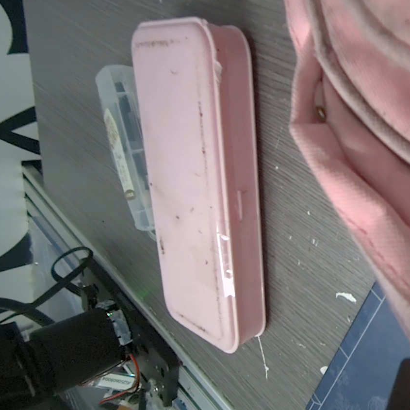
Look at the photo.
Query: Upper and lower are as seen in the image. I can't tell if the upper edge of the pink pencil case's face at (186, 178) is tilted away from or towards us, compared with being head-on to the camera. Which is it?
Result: towards us
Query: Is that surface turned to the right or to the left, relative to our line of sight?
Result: to the left
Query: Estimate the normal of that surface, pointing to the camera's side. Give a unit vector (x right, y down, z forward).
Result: x=-0.86, y=0.21, z=-0.46
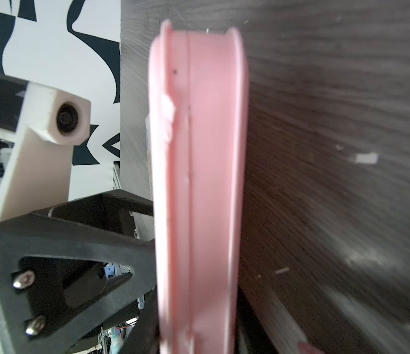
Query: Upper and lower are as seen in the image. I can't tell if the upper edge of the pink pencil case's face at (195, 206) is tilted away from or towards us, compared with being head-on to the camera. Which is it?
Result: towards us
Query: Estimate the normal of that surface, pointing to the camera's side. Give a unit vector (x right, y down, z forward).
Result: x=0.12, y=0.19, z=-0.97
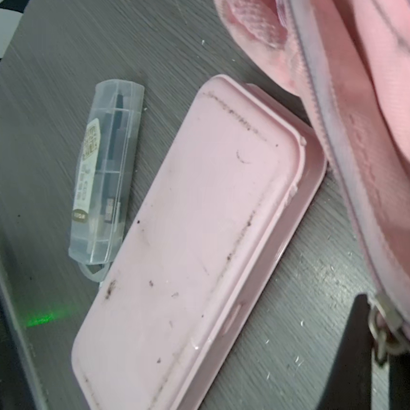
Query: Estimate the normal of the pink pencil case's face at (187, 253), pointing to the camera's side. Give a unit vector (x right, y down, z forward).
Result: x=-0.75, y=0.03, z=-0.66
